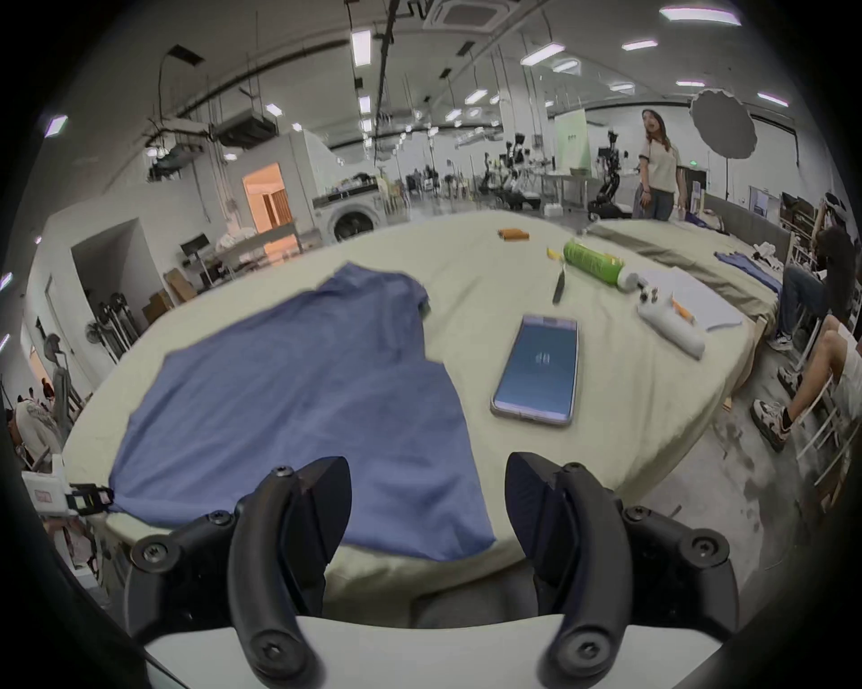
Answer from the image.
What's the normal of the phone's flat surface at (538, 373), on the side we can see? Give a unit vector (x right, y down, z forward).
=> [-0.17, -0.78, -0.60]
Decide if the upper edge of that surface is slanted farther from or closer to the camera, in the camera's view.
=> Farther.
